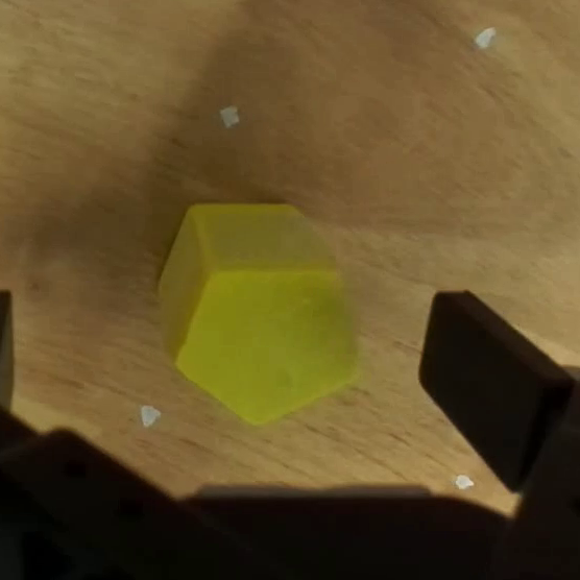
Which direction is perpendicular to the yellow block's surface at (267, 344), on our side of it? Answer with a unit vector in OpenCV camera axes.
(0.21, 0.43, -0.88)

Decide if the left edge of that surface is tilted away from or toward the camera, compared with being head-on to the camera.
Toward

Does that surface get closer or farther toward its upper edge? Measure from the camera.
Closer

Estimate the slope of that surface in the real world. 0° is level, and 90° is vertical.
1°

